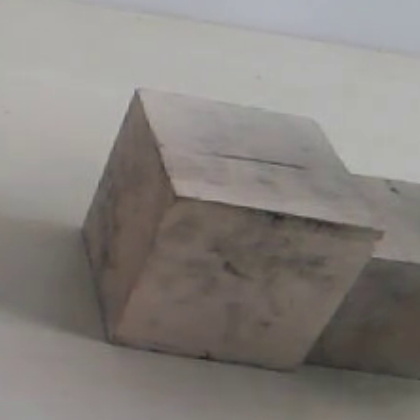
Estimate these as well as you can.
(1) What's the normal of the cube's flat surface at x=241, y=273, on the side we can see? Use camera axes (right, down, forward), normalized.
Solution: [0.20, 0.62, -0.76]
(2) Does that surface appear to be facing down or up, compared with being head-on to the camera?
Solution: Down.
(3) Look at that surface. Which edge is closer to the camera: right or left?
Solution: Left.
